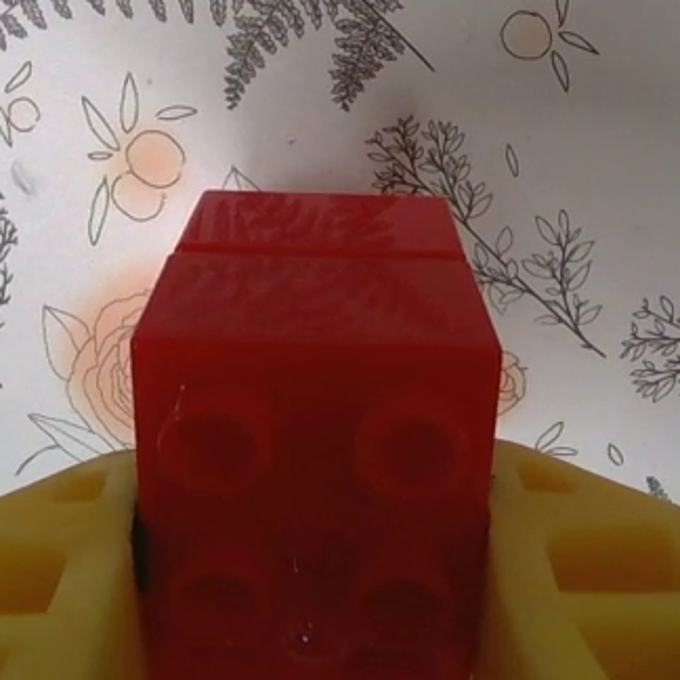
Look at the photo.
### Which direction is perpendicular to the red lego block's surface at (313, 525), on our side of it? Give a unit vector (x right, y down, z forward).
x=-0.01, y=0.33, z=-0.94

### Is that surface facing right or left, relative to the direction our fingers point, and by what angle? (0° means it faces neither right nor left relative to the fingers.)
4° left

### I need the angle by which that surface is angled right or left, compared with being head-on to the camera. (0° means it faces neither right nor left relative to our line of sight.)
3° left

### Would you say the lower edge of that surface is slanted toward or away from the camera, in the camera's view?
Away

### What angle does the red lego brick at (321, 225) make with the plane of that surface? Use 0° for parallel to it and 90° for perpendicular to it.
3°

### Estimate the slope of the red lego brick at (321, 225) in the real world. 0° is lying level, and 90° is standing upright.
3°

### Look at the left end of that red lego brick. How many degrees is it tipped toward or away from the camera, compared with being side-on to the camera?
4° away

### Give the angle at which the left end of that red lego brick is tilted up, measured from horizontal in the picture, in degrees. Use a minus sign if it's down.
3

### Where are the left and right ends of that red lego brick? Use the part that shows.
(180, 217) and (463, 232)

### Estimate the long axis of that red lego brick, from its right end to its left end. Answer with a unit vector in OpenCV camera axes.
x=-1.00, y=-0.06, z=0.04

